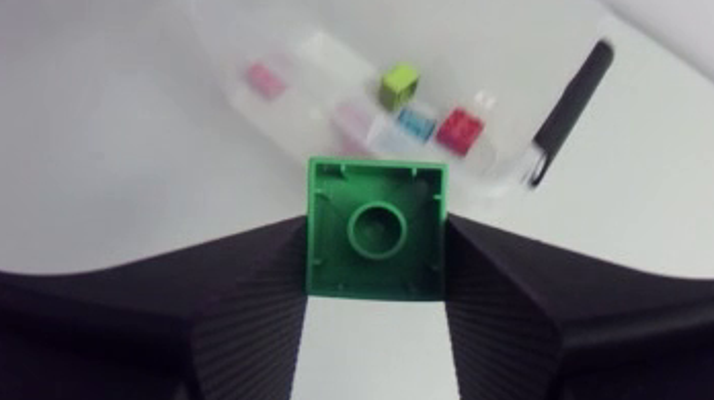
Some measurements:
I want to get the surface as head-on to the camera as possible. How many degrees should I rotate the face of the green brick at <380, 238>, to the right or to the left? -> turn it to the left by 4°
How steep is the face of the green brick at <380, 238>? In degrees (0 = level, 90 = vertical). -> 25°
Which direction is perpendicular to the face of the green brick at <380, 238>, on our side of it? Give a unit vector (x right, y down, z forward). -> x=0.02, y=0.00, z=-1.00
